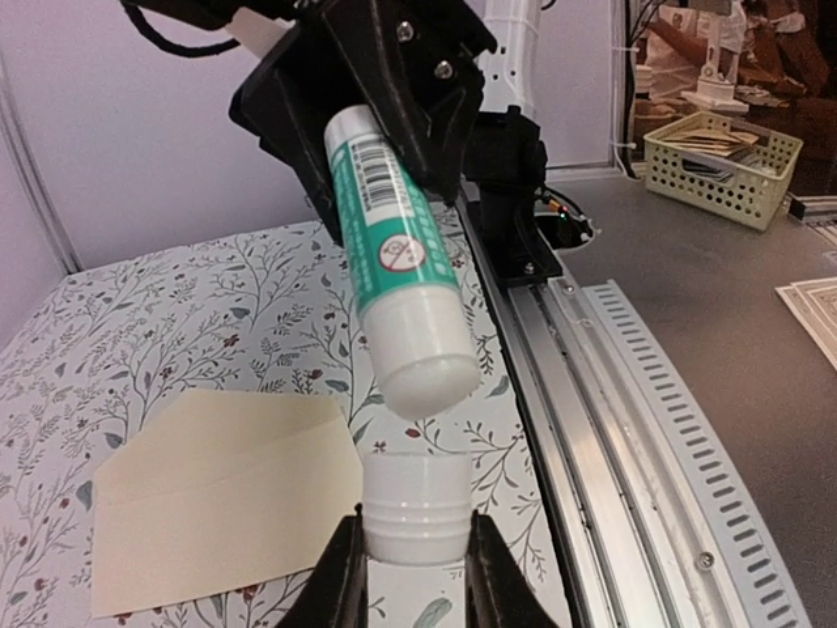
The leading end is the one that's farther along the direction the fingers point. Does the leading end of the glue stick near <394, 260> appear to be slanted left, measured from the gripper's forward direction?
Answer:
Yes
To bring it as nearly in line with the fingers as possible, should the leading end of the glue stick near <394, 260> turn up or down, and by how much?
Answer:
Turn it 35° down
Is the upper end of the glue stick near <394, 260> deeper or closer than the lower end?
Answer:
Deeper
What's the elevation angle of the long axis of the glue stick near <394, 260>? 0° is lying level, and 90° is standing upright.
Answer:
25°
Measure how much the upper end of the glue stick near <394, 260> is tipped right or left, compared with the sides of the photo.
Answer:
16° left
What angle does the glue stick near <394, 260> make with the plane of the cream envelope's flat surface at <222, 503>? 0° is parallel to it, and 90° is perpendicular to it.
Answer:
25°
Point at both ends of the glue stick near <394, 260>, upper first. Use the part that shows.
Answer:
<350, 107> and <439, 413>
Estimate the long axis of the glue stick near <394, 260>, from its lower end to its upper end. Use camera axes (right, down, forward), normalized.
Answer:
(-0.26, -0.85, 0.46)
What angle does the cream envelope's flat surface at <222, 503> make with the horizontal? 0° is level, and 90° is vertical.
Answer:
0°
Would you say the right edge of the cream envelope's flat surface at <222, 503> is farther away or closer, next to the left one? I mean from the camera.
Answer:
Closer
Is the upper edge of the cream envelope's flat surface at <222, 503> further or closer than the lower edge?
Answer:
Further
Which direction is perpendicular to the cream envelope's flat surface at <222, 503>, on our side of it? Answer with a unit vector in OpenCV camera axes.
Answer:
(-0.12, -0.79, -0.60)
